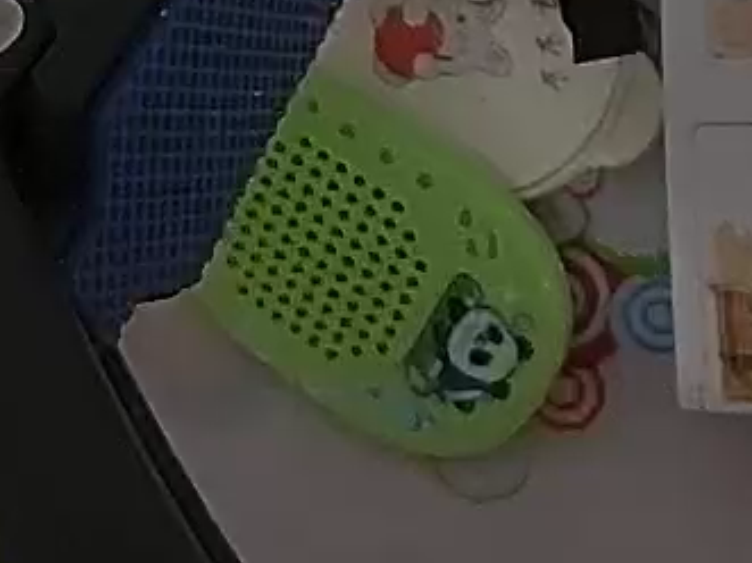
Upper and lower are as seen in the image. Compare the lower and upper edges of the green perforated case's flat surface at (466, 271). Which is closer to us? The upper edge
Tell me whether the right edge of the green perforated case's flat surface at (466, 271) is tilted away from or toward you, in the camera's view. Toward me
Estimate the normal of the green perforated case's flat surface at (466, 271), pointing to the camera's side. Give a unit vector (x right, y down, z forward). x=-0.46, y=0.28, z=-0.84
